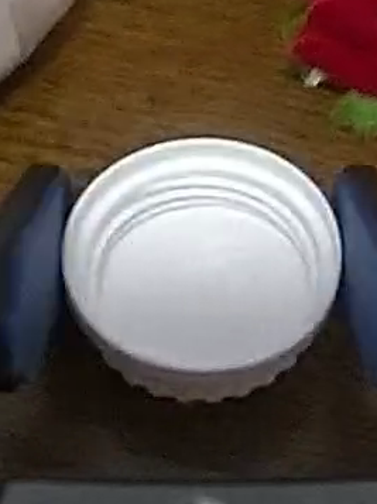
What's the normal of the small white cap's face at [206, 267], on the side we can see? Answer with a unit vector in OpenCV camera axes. (-0.01, -0.43, -0.90)
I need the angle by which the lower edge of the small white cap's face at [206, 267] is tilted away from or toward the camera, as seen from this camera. 25 degrees toward the camera.
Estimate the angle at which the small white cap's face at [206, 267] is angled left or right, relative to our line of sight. 0 degrees.
